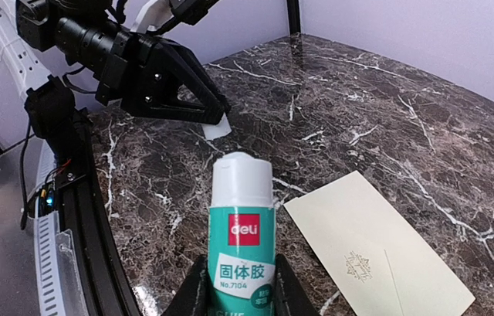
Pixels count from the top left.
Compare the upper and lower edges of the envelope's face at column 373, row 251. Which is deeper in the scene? the upper edge
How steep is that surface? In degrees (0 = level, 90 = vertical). 0°
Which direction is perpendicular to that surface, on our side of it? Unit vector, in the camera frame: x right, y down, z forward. x=-0.12, y=-0.74, z=-0.67
